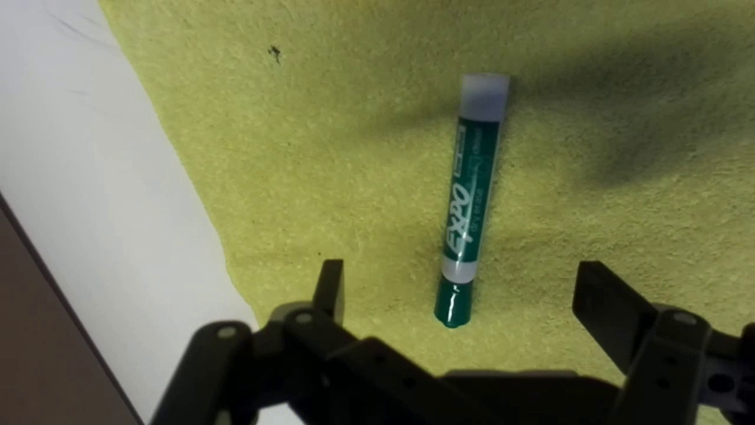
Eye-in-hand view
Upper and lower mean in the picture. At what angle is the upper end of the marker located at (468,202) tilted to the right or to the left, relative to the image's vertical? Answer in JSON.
{"direction": "right", "degrees": 8}
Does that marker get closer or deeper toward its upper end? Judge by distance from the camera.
closer
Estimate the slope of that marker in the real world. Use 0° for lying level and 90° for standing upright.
0°
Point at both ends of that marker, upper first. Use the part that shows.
(486,73) and (451,327)
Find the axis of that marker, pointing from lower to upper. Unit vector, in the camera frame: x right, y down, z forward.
[0.04, -0.91, -0.42]
